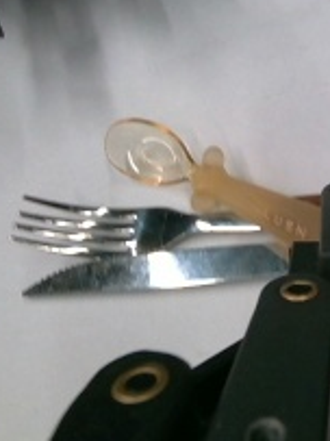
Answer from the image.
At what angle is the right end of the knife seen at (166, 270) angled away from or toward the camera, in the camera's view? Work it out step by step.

Ends: right (287, 259); left (24, 284)
Axis, left to right (right, down, forward): x=0.91, y=-0.09, z=-0.41
Result: toward the camera by 26°

